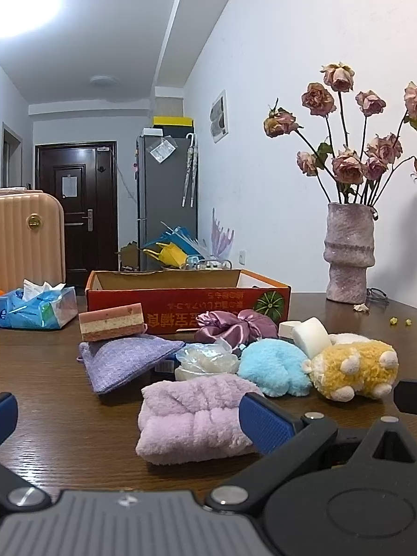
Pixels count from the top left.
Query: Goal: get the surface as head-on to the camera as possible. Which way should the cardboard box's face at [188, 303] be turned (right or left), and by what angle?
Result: Turn it left by 13°
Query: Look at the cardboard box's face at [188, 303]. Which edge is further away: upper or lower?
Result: Lower
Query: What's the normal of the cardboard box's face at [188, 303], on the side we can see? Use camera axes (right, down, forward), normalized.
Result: [0.28, 0.17, -0.94]
